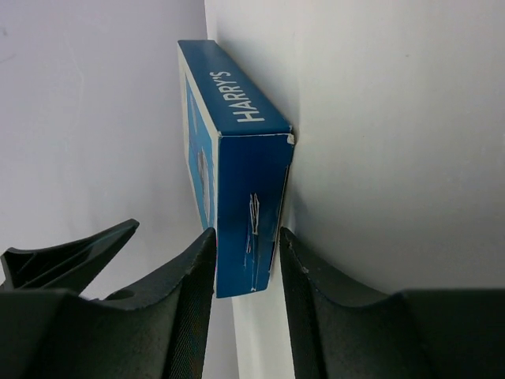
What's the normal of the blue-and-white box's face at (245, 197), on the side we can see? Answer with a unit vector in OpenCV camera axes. x=0.24, y=0.58, z=-0.78
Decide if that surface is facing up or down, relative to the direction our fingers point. Up
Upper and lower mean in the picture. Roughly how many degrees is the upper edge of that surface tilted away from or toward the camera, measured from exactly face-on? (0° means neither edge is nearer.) Toward by 38°
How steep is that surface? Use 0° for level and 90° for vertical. 88°
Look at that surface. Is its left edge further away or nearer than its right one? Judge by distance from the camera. Nearer
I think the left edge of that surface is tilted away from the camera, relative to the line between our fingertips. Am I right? No
